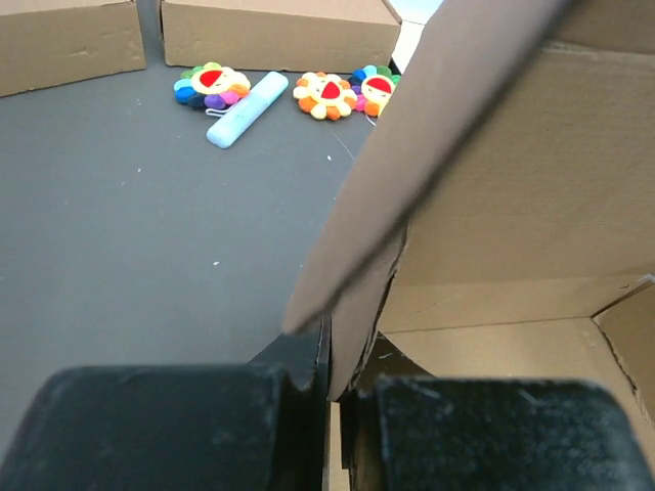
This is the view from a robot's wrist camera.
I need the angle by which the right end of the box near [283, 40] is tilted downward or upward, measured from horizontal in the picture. downward by 1 deg
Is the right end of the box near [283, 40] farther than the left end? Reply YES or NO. YES
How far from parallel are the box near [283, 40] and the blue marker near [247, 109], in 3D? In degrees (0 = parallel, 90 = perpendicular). 47 deg
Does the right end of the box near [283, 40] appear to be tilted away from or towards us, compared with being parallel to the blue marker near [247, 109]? towards us
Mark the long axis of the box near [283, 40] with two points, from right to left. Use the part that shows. [398, 43] and [162, 38]
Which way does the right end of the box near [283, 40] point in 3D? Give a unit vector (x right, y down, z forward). x=0.92, y=-0.16, z=0.35
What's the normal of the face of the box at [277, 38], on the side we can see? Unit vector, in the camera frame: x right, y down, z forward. x=0.34, y=0.75, z=-0.57
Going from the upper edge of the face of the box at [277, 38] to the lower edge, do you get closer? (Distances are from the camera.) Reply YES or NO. NO
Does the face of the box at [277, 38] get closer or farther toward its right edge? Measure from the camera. farther
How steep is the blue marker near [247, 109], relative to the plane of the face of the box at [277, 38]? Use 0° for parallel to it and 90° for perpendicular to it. 46 deg
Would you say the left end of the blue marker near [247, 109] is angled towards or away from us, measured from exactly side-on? towards us
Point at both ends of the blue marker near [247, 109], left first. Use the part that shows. [213, 144] and [283, 74]
